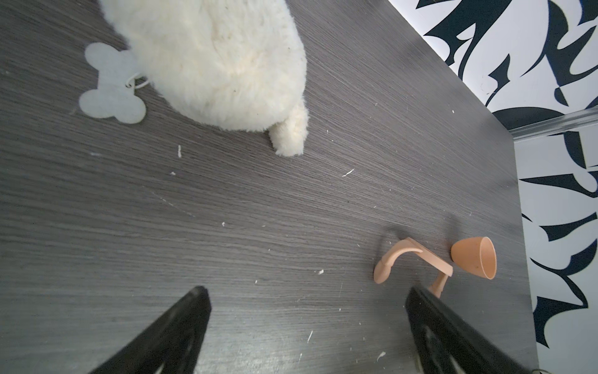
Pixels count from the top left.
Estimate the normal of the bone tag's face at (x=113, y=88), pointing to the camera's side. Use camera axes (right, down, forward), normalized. (0.53, -0.17, -0.83)
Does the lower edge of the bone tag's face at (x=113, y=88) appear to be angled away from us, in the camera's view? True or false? False.
